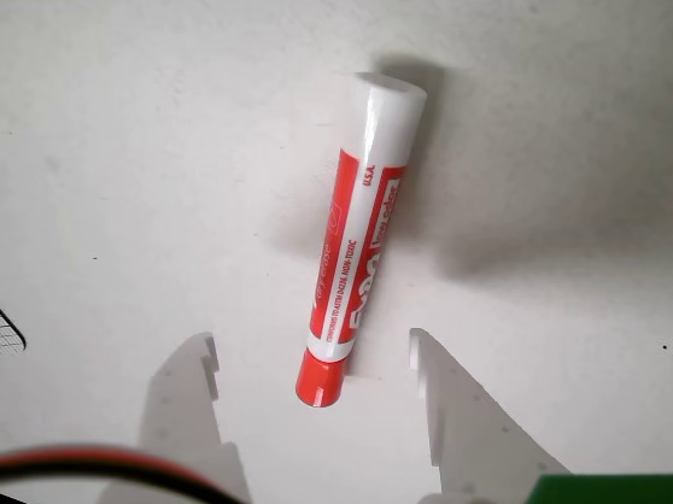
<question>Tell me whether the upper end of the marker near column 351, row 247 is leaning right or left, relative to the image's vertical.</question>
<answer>Right</answer>
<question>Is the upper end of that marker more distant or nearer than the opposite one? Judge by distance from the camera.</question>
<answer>Nearer</answer>
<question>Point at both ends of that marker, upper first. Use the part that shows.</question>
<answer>column 389, row 77 and column 315, row 406</answer>
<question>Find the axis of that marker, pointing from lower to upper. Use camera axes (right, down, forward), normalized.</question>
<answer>(0.17, -0.83, -0.53)</answer>
